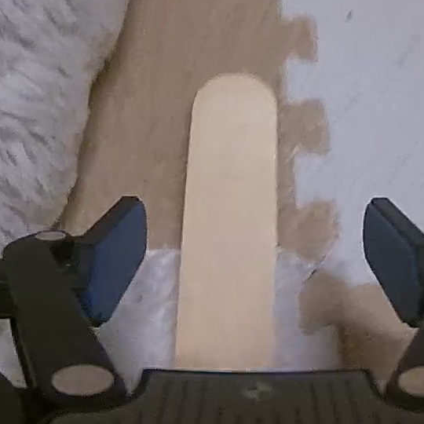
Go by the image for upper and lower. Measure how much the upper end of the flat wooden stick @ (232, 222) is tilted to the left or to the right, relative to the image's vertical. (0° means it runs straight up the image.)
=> Right by 2°.
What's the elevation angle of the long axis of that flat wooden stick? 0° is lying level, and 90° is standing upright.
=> 0°.
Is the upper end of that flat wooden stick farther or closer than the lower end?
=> Farther.
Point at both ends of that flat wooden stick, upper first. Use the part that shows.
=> (237, 73) and (228, 370)
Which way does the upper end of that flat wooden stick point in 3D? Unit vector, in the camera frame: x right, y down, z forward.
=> (0.05, -0.94, 0.35)
